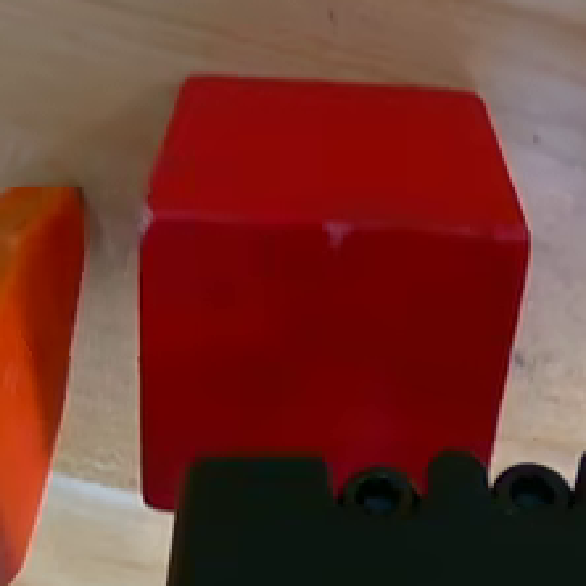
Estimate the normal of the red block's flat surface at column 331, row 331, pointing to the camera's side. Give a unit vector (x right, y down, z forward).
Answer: x=-0.01, y=0.51, z=-0.86
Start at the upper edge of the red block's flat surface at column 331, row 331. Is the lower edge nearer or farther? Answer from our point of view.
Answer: farther
